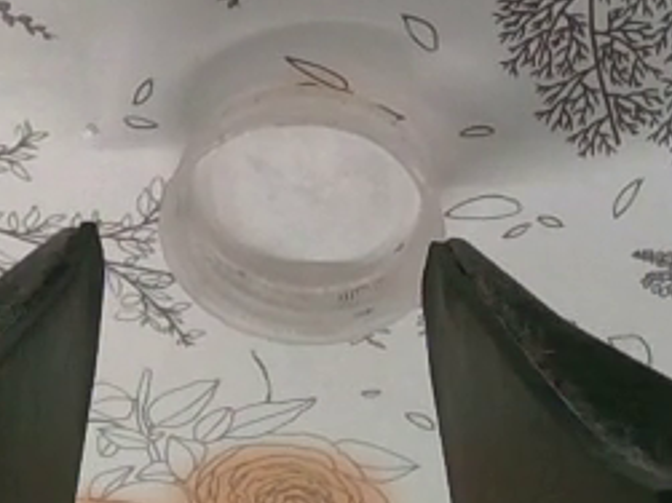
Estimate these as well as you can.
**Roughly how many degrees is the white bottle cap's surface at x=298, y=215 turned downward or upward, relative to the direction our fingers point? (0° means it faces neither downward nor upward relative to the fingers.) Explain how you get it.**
Normal (right, down, forward): (-0.05, 0.63, -0.77)
Fingers: (-0.03, -0.84, 0.55)
Result: upward by 18°

